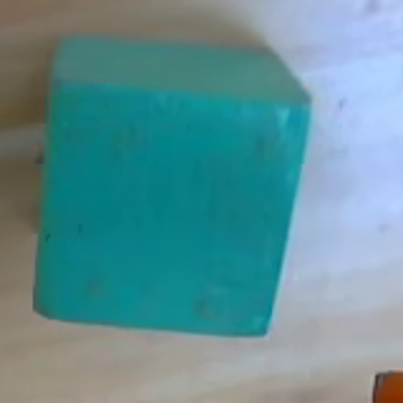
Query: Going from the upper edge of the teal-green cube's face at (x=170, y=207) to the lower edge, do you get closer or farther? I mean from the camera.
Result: Farther.
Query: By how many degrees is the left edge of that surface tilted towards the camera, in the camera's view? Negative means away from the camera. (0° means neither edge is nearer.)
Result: 2
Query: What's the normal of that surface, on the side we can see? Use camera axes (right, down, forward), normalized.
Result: x=0.07, y=0.31, z=-0.95
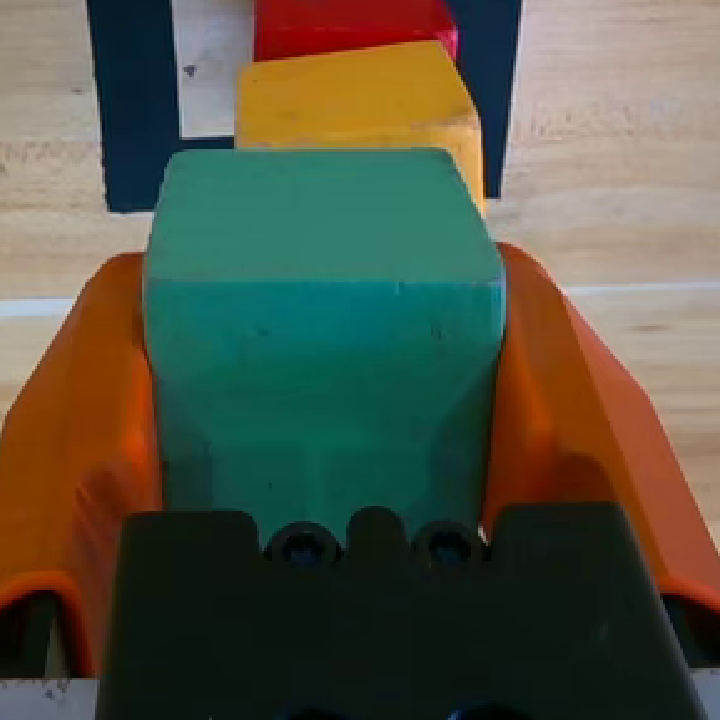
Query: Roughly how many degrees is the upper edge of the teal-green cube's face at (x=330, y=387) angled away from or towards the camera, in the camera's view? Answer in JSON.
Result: {"direction": "towards", "degrees": 30}
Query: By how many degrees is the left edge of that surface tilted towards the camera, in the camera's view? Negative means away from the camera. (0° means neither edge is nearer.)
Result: 3
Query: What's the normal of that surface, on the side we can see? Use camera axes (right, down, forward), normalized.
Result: x=0.07, y=0.47, z=-0.88
